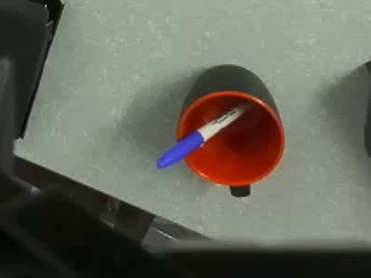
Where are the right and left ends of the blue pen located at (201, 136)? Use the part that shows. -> (245, 106) and (157, 166)
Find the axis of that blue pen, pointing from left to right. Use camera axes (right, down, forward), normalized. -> (0.74, -0.51, 0.44)
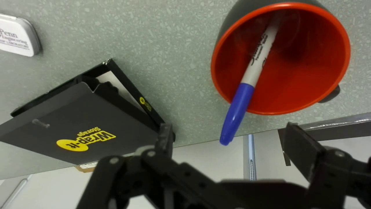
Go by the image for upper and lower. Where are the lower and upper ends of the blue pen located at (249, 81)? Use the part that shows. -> (222, 144) and (281, 9)
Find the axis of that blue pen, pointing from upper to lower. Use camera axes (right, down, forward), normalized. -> (-0.41, 0.91, -0.07)
